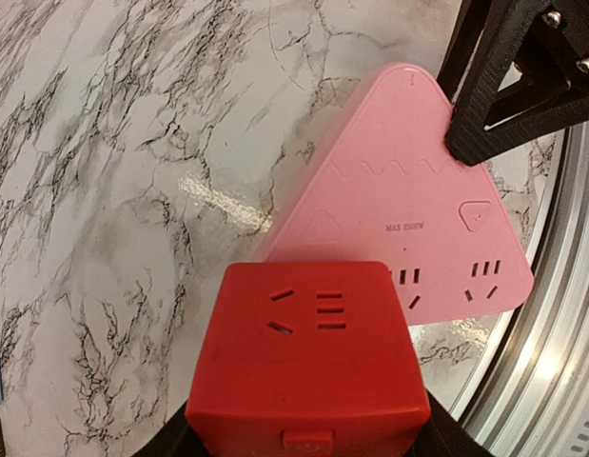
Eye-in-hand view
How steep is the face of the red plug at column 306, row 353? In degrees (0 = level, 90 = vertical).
52 degrees
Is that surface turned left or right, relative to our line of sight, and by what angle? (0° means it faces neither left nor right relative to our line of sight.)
0 degrees
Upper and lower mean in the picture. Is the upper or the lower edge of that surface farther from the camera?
the upper edge
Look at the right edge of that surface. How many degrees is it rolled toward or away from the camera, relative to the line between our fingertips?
away from the camera by 1 degree
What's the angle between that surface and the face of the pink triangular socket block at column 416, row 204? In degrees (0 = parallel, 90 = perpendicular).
80 degrees
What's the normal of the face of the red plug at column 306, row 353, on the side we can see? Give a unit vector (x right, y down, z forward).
(-0.02, -0.87, -0.50)
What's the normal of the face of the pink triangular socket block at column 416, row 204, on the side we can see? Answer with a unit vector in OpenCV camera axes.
(-0.05, 0.34, -0.94)
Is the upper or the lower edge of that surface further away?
the lower edge
